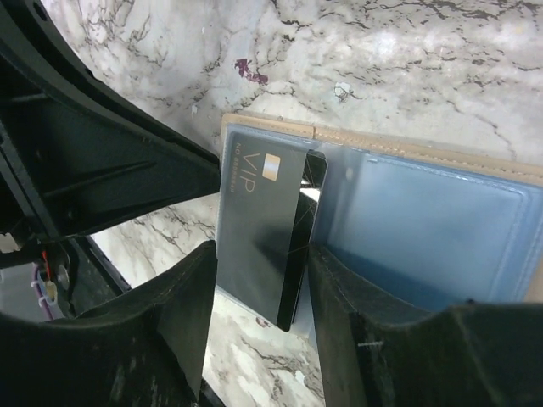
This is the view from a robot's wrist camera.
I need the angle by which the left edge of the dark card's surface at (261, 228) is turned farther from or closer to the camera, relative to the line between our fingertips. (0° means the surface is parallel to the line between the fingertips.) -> 36° farther
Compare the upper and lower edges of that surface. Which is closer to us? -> upper
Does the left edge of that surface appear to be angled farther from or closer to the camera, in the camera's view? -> farther
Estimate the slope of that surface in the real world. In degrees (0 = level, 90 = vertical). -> 4°
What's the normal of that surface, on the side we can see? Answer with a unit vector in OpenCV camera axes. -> (-0.60, 0.17, -0.78)
